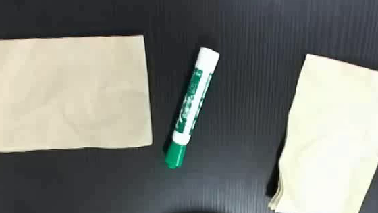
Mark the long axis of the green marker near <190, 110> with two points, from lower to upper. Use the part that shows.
<170, 168> and <210, 49>
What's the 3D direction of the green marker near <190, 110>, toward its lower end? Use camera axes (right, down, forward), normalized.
[-0.32, 0.93, 0.18]
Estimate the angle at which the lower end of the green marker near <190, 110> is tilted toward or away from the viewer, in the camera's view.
11 degrees away
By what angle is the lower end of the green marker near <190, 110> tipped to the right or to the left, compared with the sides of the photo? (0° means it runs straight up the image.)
19 degrees left
